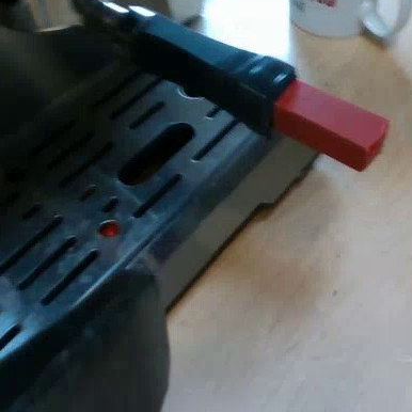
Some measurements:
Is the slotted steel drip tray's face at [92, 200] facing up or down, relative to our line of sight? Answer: Up
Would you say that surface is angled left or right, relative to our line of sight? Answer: Left
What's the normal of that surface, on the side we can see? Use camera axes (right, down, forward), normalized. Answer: x=-0.10, y=-0.63, z=-0.77
